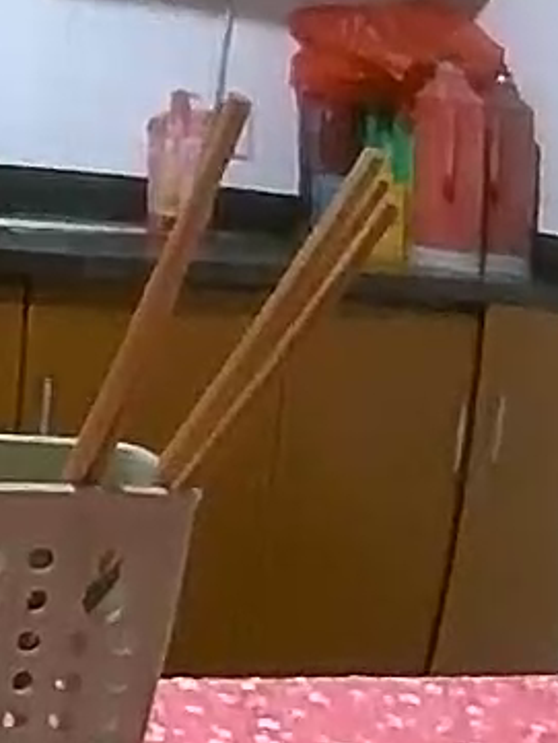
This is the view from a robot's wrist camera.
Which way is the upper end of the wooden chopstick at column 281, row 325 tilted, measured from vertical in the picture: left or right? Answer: Right
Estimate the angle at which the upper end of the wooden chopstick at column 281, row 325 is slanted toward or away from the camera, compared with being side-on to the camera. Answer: 2 degrees toward
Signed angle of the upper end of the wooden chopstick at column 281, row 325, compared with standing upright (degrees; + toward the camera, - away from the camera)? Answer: -2
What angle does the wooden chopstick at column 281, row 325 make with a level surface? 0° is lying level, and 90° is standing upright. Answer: 59 degrees
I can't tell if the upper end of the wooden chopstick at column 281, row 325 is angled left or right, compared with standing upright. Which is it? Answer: Right
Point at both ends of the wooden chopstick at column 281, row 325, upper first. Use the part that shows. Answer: column 394, row 164 and column 160, row 482
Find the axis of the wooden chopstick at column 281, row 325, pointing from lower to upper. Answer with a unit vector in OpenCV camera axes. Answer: [0.63, -0.77, -0.07]
